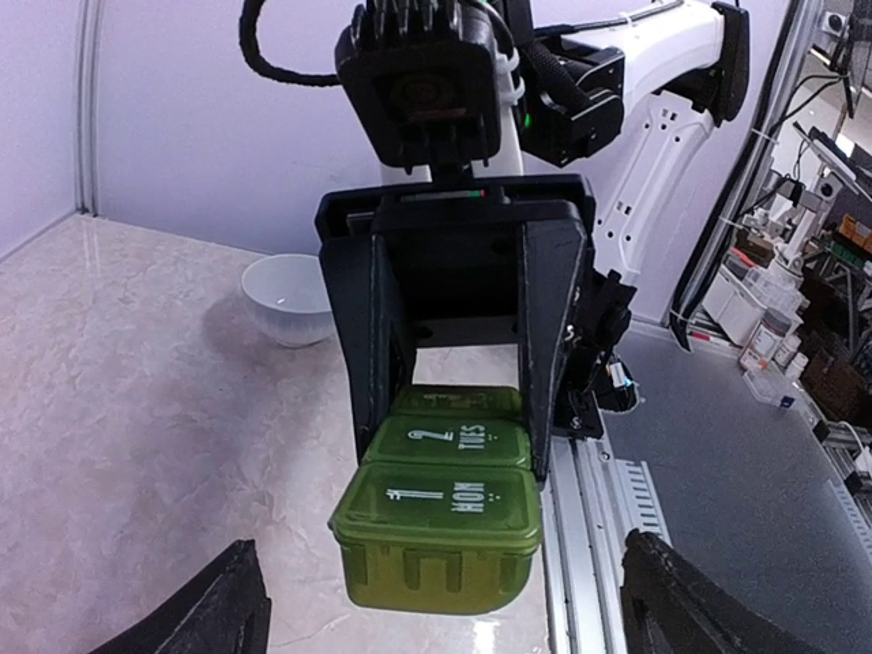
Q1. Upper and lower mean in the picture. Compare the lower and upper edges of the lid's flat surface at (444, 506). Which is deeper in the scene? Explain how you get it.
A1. Normal (right, down, forward): [-0.02, -0.97, -0.26]
Result: the upper edge

